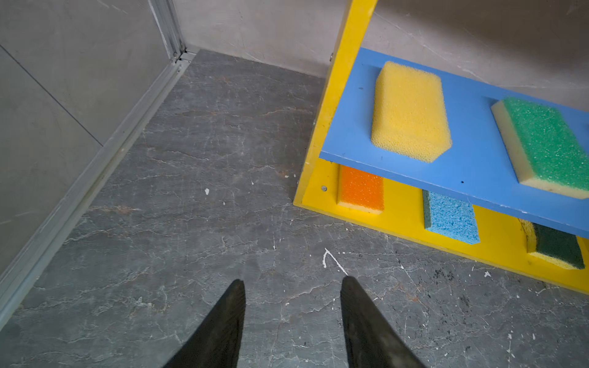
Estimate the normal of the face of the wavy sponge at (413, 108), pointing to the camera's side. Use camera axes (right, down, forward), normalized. (0.12, -0.44, -0.89)
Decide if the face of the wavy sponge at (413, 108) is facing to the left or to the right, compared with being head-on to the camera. Right.
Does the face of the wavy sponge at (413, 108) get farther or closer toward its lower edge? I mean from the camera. Closer.
